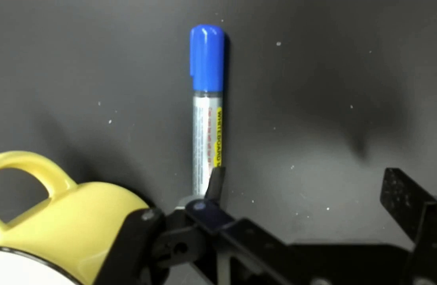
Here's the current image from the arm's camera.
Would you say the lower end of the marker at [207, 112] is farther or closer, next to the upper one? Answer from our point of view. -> Farther
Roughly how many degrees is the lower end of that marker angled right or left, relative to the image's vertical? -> Left by 1 deg
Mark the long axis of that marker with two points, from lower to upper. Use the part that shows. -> [206, 195] and [208, 25]
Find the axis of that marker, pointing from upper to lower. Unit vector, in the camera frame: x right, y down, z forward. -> x=-0.02, y=0.96, z=0.26
